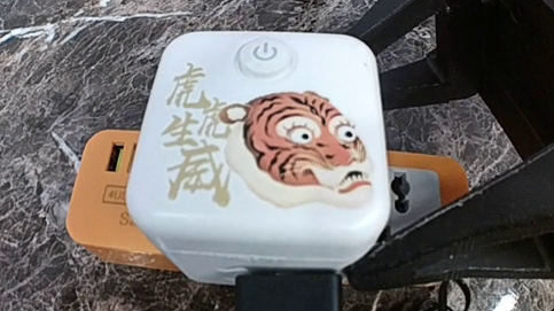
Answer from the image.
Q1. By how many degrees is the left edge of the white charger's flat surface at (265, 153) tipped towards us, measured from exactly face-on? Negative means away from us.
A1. -2

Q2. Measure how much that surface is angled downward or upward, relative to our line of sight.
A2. 29 deg upward

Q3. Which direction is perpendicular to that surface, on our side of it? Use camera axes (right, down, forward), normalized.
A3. (-0.01, -0.48, -0.88)

